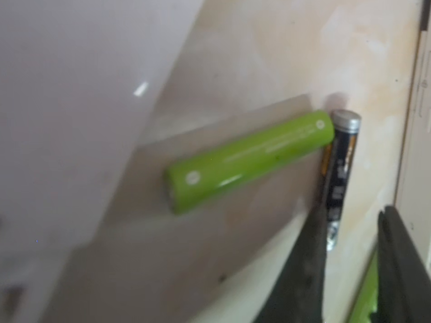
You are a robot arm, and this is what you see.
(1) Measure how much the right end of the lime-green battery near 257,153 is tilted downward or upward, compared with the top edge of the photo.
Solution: up by 24°
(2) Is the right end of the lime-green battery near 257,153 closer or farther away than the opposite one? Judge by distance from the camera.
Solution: farther away
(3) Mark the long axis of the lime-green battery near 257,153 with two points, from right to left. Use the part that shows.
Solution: 331,121 and 168,193
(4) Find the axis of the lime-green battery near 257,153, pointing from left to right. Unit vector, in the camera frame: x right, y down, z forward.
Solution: (0.92, -0.32, 0.24)
